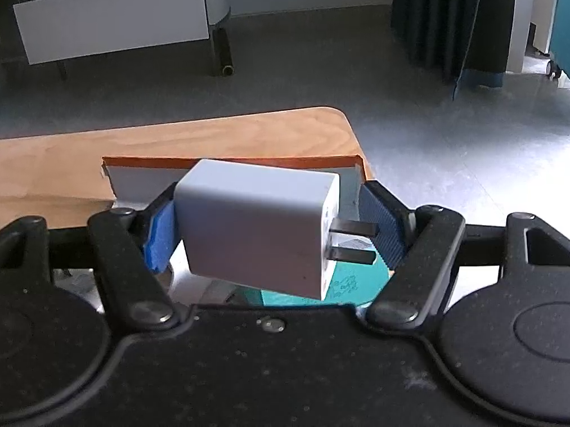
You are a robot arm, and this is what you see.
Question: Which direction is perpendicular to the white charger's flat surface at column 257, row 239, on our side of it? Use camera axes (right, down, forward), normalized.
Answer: x=-0.26, y=0.58, z=-0.77

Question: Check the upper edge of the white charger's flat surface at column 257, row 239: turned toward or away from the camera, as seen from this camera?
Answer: Toward.

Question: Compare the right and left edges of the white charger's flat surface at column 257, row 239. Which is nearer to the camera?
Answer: Right.

